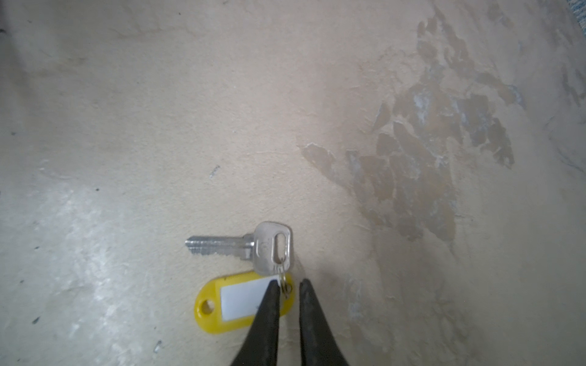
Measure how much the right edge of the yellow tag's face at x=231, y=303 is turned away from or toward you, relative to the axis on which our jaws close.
Away from me by 13°.

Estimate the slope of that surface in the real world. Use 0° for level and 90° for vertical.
2°.

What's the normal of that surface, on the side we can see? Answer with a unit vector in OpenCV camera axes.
x=0.26, y=-0.18, z=-0.95

